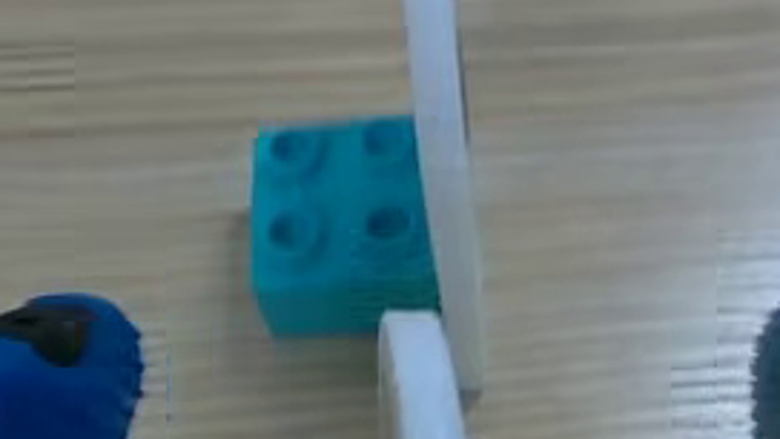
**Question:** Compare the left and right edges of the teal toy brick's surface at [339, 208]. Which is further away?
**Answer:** Left

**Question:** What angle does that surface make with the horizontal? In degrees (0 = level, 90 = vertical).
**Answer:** 4 degrees

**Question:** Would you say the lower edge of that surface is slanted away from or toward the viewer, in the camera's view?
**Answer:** Toward

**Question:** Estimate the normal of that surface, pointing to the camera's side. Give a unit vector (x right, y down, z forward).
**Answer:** [-0.12, -0.45, -0.88]

